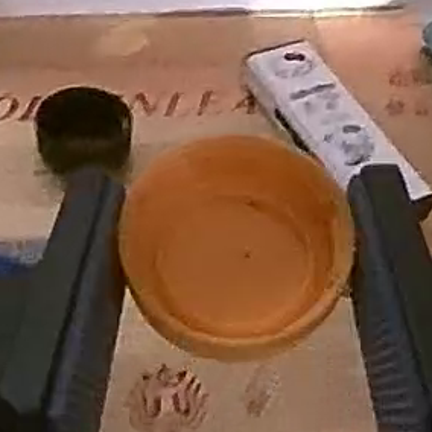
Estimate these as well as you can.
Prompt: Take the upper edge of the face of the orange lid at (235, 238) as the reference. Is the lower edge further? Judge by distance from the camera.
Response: No

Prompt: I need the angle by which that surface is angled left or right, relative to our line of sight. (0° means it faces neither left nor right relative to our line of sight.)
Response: Right by 6 degrees

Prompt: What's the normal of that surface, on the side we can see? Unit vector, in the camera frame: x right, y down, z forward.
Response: x=0.08, y=-0.23, z=-0.97

